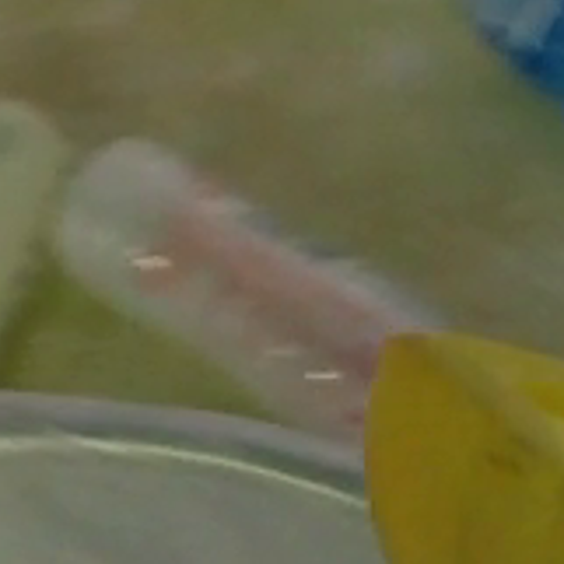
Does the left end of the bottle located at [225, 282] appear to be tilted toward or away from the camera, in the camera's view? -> Away.
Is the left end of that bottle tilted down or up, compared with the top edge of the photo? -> Up.
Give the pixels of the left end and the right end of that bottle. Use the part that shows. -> [80, 170] and [383, 403]
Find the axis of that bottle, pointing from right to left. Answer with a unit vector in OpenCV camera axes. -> (-0.77, -0.56, 0.32)
